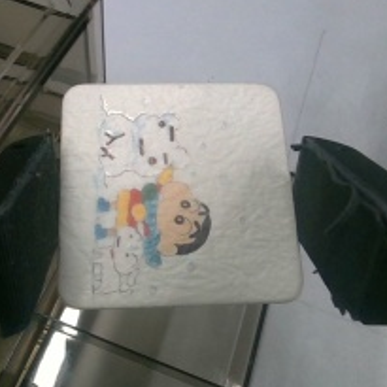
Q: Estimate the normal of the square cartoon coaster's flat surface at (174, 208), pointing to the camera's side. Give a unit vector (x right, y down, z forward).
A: [0.14, -0.22, -0.97]
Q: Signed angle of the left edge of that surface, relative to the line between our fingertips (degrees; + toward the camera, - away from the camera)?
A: 2
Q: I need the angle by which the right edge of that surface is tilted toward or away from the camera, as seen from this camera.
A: away from the camera by 6 degrees
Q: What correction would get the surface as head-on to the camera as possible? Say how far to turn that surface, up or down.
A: turn it down by 10 degrees
